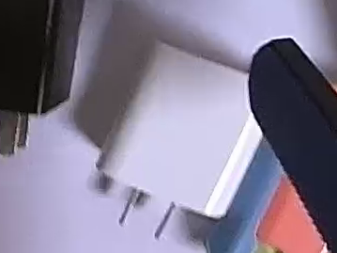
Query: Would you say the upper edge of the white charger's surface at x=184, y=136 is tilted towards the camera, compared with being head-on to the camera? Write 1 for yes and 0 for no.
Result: 1
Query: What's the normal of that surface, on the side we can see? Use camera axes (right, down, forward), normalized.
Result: x=-0.02, y=0.15, z=-0.99
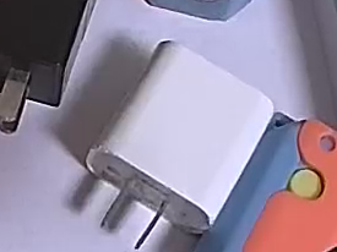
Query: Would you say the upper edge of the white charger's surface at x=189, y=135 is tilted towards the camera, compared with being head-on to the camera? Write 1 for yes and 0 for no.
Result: 0
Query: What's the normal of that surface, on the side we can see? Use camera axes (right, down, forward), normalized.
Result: x=0.20, y=-0.31, z=-0.93
